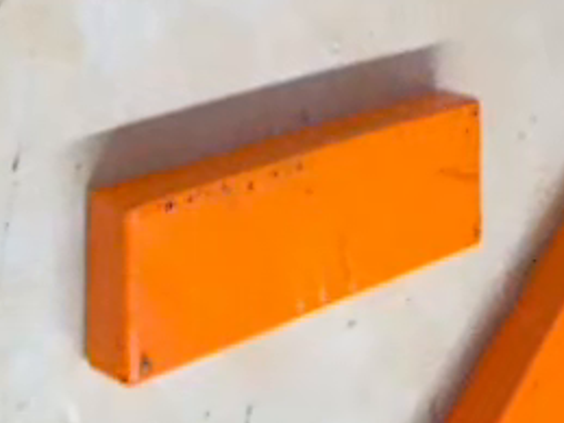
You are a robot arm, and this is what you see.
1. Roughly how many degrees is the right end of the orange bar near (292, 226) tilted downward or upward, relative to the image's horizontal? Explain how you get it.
Ends: right (490, 148); left (79, 310)
Result: up by 21°
